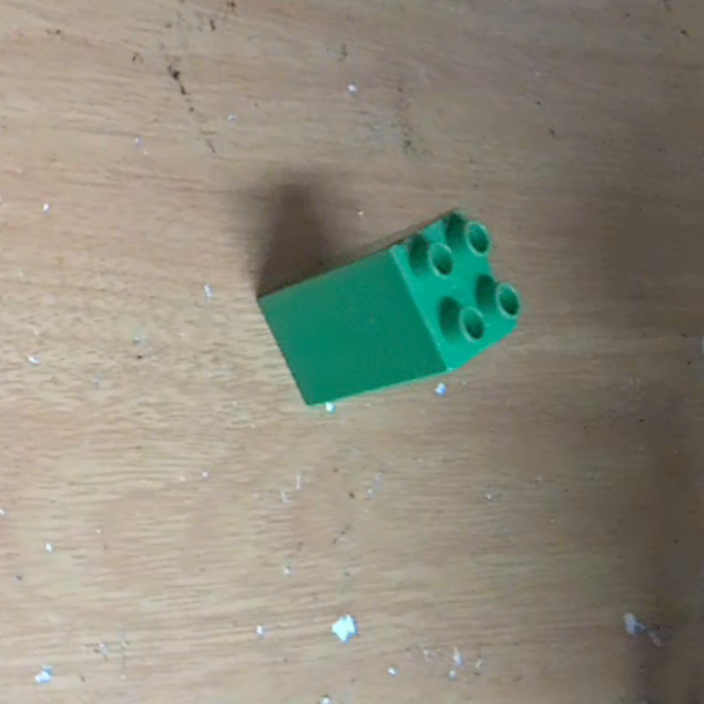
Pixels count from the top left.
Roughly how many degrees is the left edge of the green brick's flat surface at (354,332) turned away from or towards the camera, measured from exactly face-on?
31 degrees away from the camera
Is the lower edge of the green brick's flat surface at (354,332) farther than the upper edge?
Yep
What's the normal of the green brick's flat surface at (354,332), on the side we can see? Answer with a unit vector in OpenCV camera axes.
[-0.50, 0.30, -0.81]
